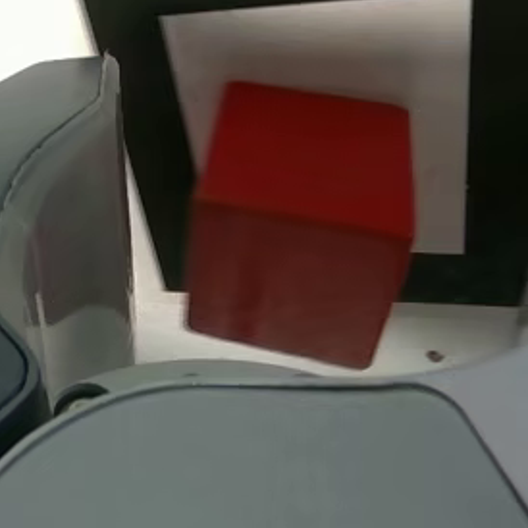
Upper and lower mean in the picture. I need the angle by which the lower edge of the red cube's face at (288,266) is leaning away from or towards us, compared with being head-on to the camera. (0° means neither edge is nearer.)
45 degrees away from us
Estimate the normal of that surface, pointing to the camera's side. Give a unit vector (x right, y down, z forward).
x=-0.17, y=0.70, z=-0.69
